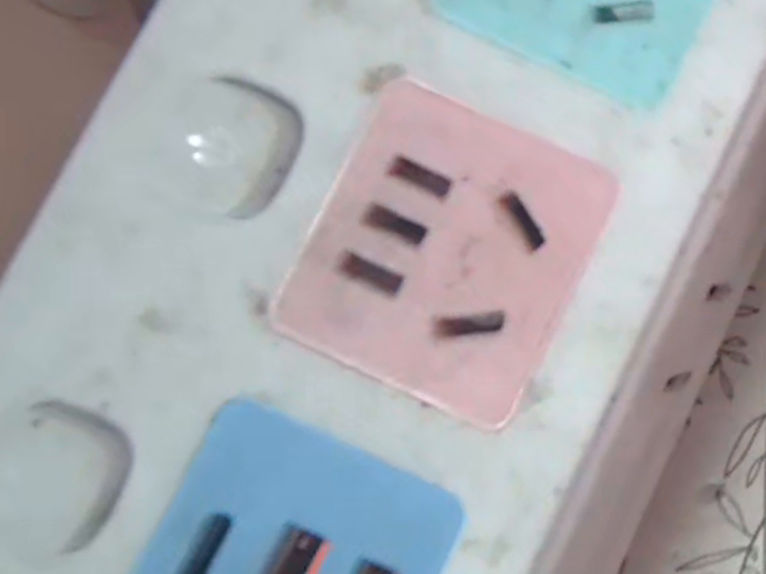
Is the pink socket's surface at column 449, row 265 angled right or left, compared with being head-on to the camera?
left
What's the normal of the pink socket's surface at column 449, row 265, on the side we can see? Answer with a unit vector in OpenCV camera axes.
x=-0.56, y=0.00, z=-0.83
